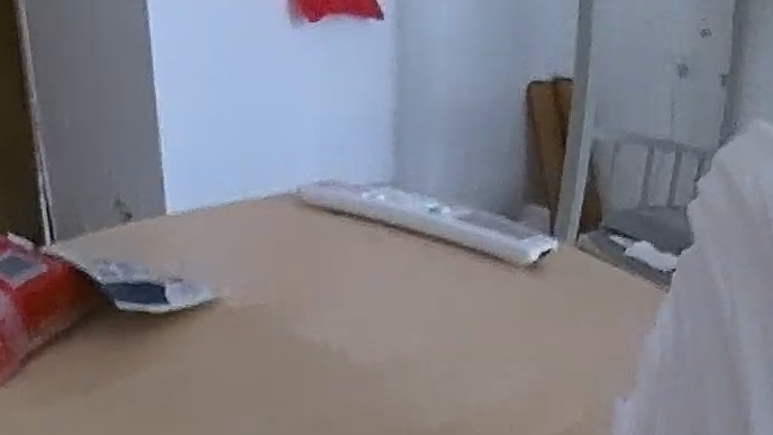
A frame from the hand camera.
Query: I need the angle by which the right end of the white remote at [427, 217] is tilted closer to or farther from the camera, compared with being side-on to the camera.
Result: 28° closer.
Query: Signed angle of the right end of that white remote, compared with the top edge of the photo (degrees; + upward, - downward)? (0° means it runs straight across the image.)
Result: -15
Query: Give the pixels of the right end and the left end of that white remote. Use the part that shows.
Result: [554, 256] and [298, 188]
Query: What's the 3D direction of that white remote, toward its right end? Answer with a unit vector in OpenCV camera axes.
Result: [0.84, 0.20, -0.50]
